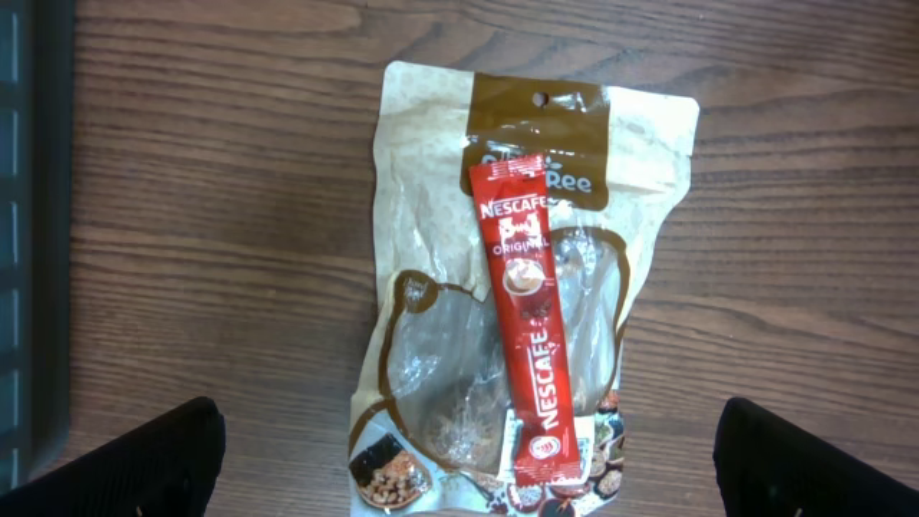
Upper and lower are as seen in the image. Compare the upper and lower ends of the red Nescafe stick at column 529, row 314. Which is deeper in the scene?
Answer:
lower
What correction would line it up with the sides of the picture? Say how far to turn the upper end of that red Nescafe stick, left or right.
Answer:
turn it right by 10°
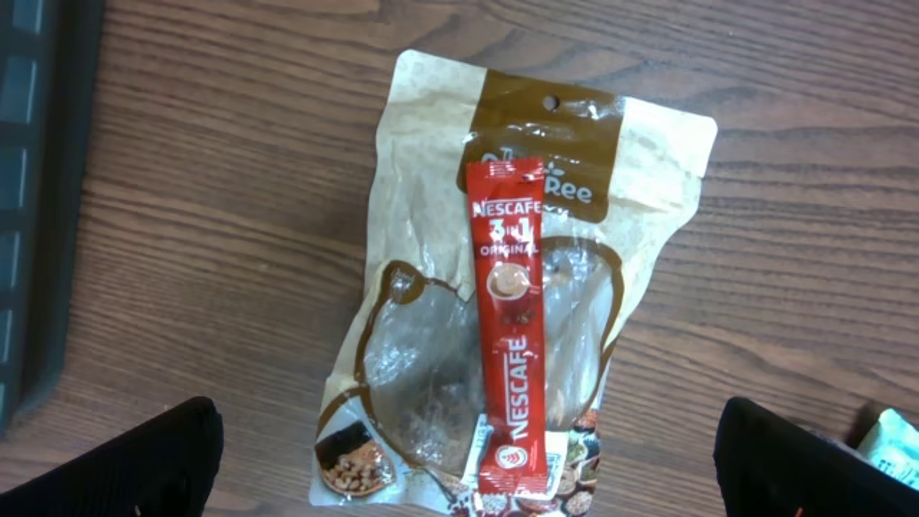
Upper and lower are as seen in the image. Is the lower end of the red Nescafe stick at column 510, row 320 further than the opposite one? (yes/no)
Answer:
yes
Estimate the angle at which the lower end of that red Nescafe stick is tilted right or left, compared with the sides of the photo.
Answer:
right by 3°
